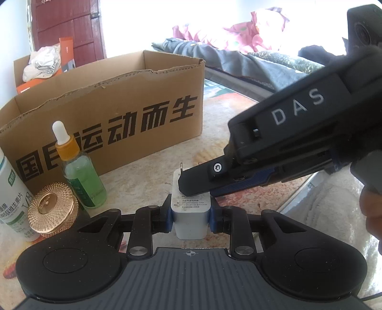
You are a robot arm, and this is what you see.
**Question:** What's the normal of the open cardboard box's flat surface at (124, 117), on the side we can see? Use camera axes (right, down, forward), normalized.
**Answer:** x=0.54, y=0.58, z=-0.61

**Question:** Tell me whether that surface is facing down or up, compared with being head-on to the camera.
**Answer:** down

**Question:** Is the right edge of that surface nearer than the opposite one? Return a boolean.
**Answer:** false

